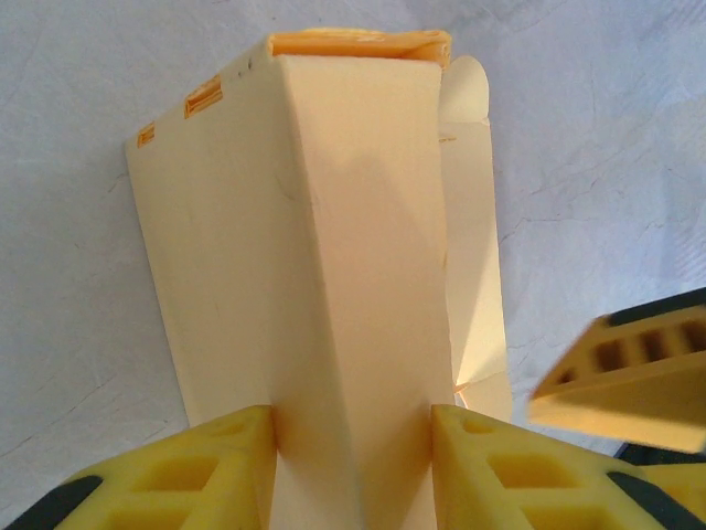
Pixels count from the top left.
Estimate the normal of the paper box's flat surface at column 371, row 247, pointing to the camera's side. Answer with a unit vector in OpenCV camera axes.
x=0.61, y=0.07, z=-0.79

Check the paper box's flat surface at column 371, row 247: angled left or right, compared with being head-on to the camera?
right

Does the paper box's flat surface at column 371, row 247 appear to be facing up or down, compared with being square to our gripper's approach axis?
up

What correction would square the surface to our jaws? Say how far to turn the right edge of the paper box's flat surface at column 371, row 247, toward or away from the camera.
turn it toward the camera by 37°

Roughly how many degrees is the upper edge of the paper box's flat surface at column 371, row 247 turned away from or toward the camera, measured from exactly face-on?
toward by 3°

